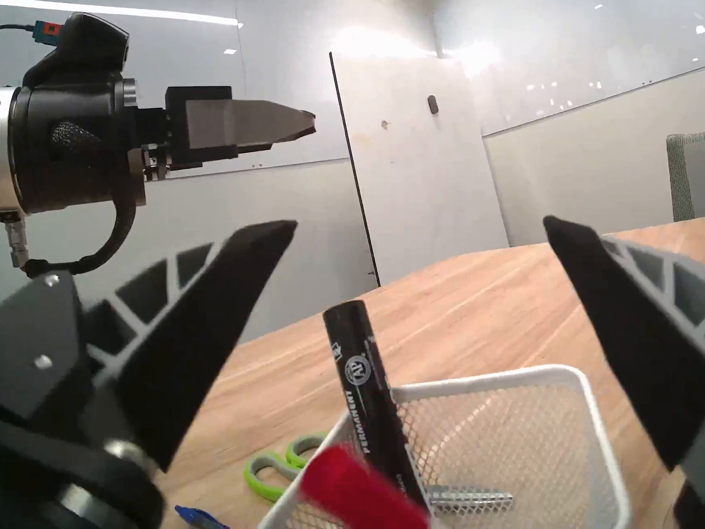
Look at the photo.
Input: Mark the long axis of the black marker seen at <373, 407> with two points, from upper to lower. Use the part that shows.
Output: <339, 304> and <415, 516>
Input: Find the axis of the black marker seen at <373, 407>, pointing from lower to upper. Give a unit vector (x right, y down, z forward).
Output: (-0.31, -0.88, 0.36)
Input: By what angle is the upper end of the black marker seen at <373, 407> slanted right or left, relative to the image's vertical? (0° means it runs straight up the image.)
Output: Left by 20 deg.
